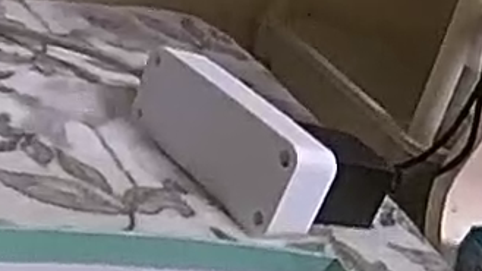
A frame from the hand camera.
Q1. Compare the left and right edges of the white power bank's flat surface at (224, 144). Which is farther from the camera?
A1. the left edge

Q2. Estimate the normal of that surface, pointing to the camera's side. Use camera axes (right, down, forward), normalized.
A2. (-0.70, -0.09, -0.71)

